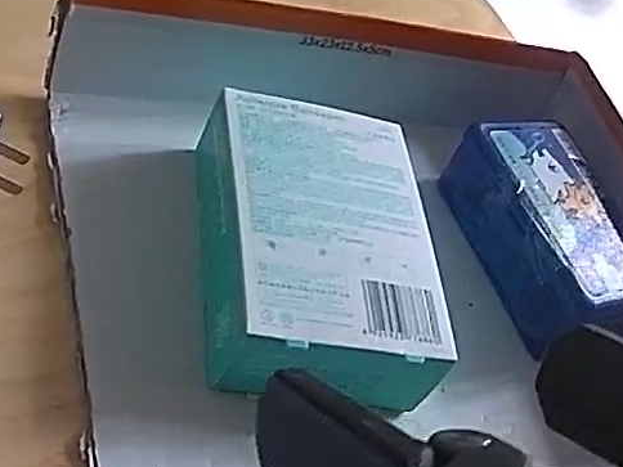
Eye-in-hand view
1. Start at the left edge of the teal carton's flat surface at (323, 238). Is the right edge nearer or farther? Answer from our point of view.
farther
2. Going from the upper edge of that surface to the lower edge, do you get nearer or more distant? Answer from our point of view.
nearer
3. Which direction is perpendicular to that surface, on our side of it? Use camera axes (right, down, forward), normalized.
x=0.39, y=-0.61, z=-0.69
